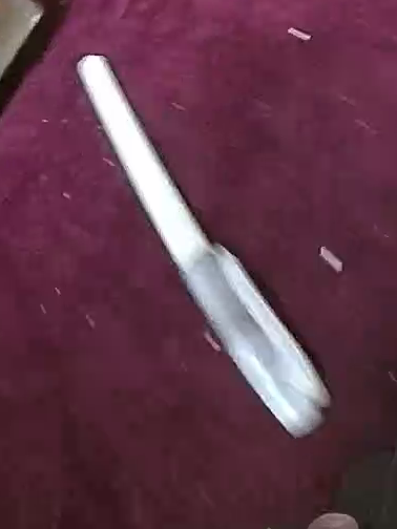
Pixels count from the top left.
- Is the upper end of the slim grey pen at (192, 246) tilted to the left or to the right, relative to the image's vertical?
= to the left
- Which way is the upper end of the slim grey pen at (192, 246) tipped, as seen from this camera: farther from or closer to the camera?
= farther from the camera
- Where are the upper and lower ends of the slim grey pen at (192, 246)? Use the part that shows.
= (84, 57) and (317, 426)
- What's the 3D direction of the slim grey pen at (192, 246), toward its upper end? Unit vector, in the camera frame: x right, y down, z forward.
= x=-0.46, y=-0.69, z=0.56
